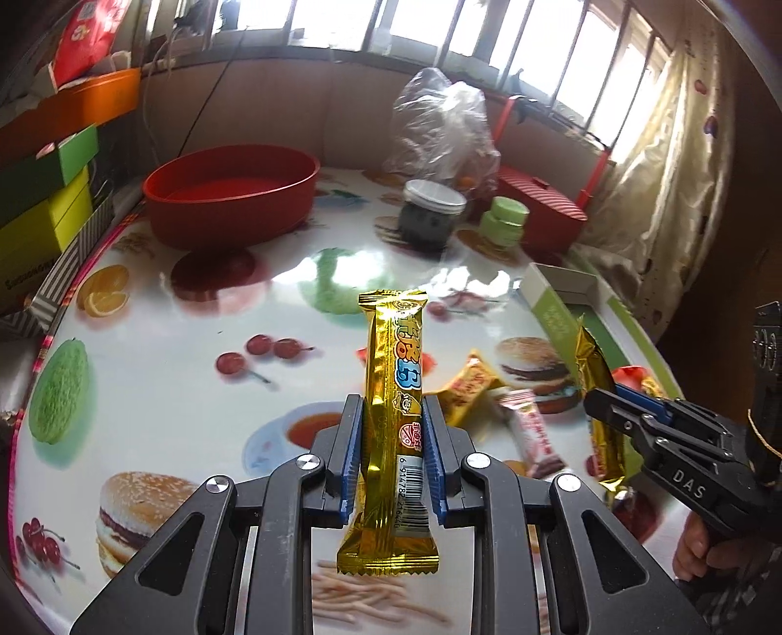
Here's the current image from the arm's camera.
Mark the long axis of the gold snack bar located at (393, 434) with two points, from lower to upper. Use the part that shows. (389, 578) and (396, 288)
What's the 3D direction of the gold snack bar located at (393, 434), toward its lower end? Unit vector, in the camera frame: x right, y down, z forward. x=-0.02, y=0.78, z=-0.62
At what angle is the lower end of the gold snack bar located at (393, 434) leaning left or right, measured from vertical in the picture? 1 degree left
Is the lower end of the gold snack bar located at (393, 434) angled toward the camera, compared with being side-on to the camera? yes
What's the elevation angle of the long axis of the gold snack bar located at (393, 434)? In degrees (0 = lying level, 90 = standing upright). 6 degrees
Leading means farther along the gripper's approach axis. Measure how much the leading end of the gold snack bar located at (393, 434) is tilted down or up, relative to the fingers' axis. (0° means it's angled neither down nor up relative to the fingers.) 38 degrees up
